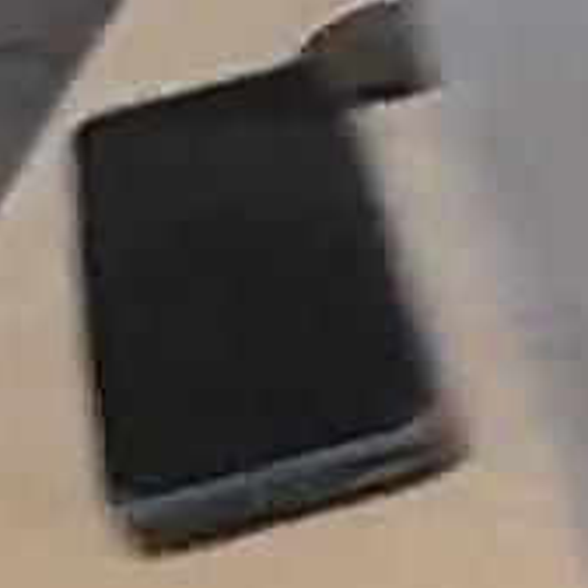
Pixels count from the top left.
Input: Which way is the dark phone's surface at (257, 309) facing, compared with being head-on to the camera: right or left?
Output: left
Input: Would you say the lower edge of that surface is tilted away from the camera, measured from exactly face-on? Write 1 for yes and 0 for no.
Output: 0
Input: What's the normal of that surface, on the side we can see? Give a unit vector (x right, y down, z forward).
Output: (-0.27, -0.79, -0.55)
